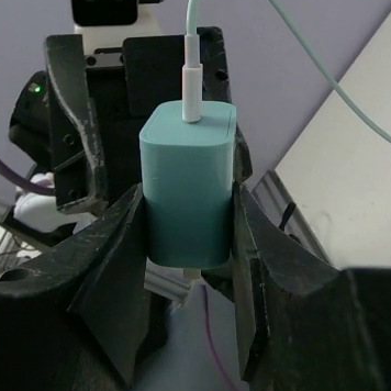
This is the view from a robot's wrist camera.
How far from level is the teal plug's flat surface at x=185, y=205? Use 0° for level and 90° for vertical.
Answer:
82 degrees
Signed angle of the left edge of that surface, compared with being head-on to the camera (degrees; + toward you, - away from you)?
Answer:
-6
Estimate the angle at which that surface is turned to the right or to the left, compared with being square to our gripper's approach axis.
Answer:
2 degrees left
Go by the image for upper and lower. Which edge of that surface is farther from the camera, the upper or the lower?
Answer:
Lower
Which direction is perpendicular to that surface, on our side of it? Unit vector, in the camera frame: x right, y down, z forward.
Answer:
x=-0.07, y=0.47, z=-0.88
